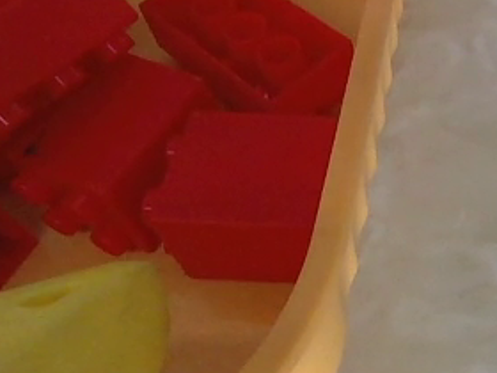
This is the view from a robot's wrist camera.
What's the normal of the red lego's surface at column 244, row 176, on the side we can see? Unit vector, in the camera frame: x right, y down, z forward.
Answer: (-0.28, -0.48, -0.83)
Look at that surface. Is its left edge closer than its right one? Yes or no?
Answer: no
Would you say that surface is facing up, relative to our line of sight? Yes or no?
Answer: yes
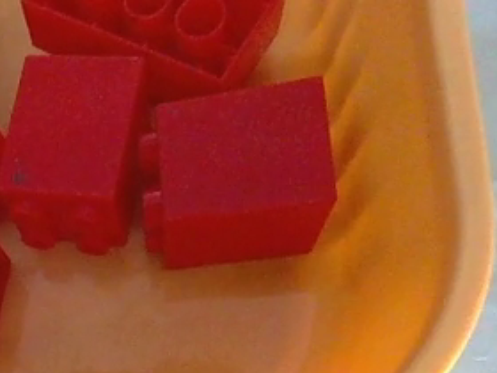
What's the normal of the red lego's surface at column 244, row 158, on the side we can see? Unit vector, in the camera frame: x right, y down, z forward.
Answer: (0.07, -0.41, -0.91)
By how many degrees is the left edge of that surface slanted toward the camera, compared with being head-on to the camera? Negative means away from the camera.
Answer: 4
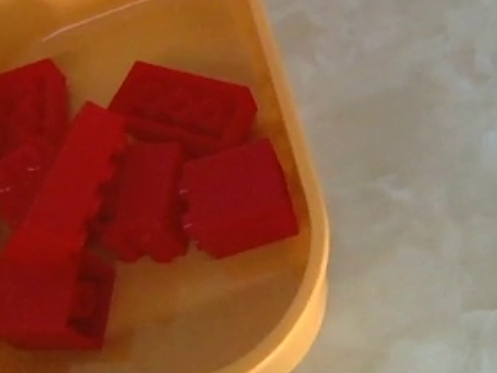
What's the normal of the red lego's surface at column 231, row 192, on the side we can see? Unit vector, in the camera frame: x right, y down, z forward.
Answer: (-0.24, -0.38, -0.89)
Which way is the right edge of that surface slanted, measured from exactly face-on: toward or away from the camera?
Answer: toward the camera
